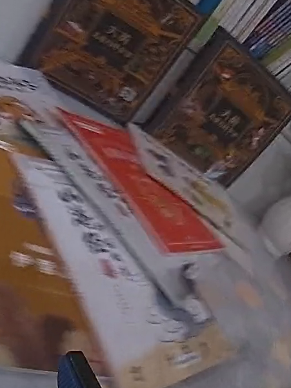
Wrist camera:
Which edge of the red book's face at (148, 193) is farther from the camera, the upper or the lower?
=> upper
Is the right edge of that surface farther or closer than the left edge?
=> farther
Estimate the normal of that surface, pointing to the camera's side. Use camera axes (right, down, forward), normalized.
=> (0.64, -0.70, -0.33)
